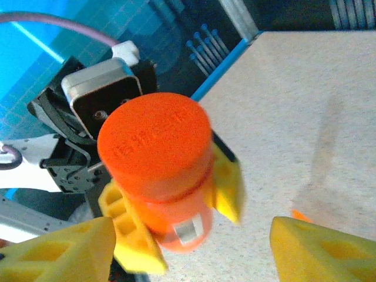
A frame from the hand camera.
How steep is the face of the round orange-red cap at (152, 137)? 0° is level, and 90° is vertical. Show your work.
Normal (right, down, forward): (-0.05, -0.57, -0.82)
Up: (-0.61, -0.56, -0.56)
Result: 36°.
